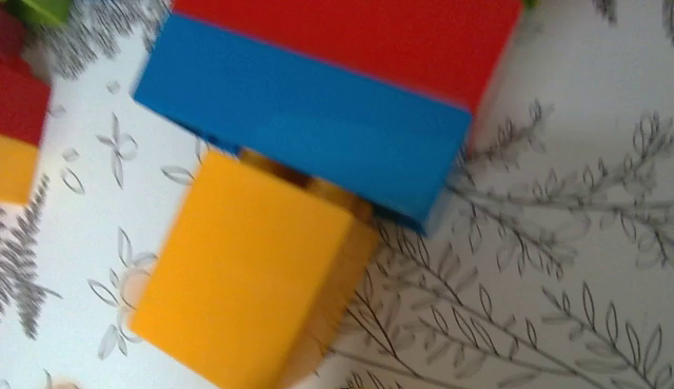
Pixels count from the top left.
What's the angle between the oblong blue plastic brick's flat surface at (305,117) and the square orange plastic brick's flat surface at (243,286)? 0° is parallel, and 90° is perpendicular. 2°
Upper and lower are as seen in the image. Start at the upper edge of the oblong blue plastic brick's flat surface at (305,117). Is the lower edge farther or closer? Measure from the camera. closer
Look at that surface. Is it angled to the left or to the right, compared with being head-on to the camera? left
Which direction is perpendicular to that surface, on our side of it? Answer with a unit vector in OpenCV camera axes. [-0.25, -0.17, -0.95]
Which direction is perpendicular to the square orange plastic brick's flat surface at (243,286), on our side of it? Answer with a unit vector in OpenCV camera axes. [-0.22, -0.20, -0.95]
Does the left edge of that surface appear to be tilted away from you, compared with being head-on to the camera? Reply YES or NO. YES
